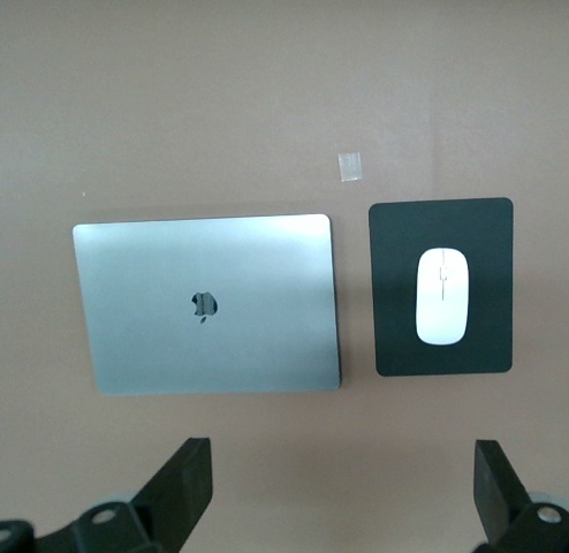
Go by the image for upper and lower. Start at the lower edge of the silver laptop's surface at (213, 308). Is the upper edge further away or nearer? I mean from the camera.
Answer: Nearer
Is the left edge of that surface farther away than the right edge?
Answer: Yes
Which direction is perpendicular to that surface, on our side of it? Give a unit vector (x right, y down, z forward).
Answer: (-0.24, 0.17, -0.96)
